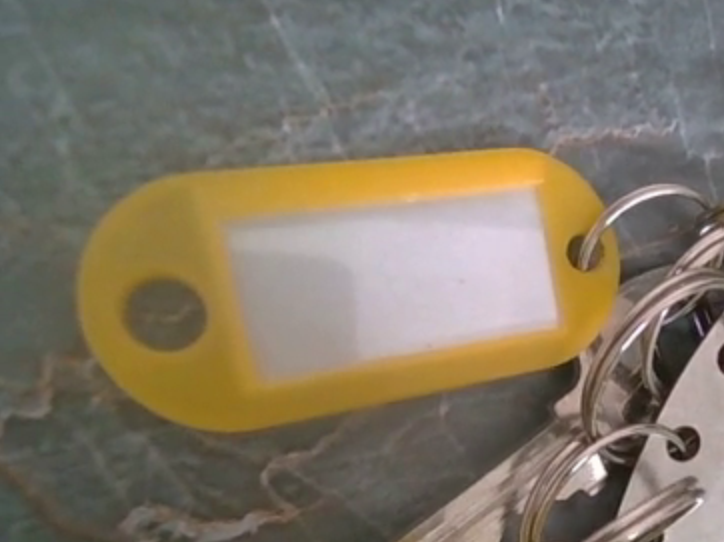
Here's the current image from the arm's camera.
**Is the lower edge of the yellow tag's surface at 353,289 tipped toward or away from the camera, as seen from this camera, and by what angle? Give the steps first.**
Normal (right, down, forward): [0.19, -0.04, -0.98]
Result: 1° toward the camera

